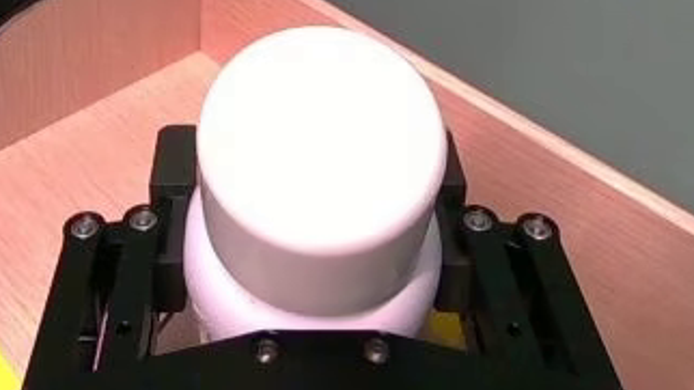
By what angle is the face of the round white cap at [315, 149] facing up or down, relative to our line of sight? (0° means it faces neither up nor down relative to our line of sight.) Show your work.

Normal (right, down, forward): (0.03, -0.49, -0.87)
Result: 32 degrees up

